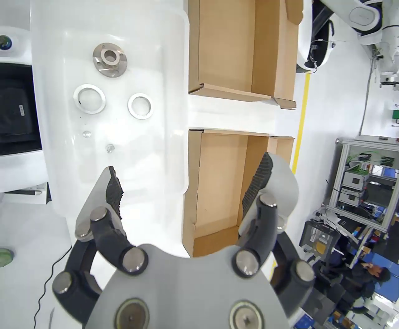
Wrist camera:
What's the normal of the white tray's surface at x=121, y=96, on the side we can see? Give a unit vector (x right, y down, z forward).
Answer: (0.49, 0.24, -0.84)
